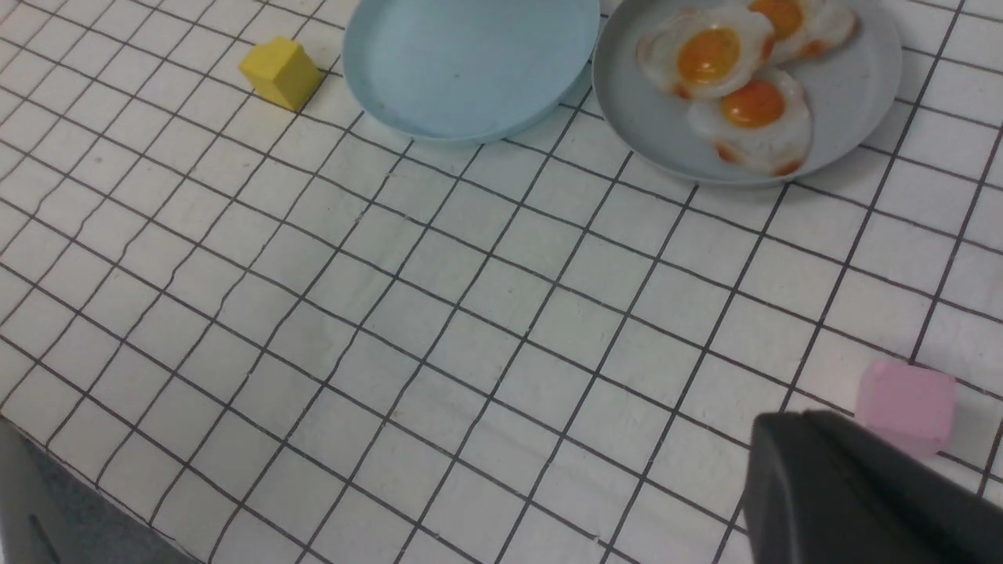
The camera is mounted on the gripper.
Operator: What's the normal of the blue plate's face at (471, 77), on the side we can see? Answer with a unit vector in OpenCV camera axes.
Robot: [-0.21, -0.42, -0.88]
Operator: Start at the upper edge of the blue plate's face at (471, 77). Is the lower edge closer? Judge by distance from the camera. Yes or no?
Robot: yes
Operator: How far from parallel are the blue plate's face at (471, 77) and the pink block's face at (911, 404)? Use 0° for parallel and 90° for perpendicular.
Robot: 2°
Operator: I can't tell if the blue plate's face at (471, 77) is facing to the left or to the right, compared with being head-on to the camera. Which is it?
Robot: to the left
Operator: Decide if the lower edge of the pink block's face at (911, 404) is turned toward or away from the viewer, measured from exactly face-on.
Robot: toward the viewer
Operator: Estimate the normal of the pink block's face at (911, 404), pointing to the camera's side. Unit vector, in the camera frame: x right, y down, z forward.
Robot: [-0.23, -0.40, -0.89]
